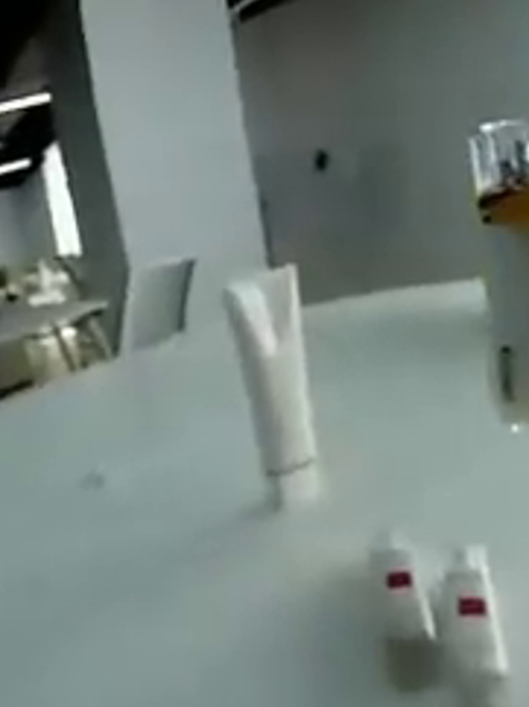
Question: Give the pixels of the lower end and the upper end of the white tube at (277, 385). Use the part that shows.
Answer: (297, 502) and (256, 270)

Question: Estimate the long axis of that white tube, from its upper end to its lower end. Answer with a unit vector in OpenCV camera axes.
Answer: x=0.17, y=0.96, z=0.21

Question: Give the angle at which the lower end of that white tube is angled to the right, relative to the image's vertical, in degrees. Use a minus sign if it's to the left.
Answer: 10

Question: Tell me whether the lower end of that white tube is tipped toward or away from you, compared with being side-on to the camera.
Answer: away

